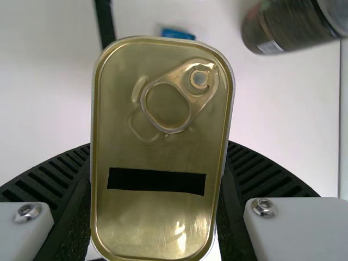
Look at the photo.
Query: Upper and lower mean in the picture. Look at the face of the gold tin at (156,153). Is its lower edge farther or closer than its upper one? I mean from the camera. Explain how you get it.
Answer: Normal (right, down, forward): (0.03, 0.14, -0.99)
Result: farther
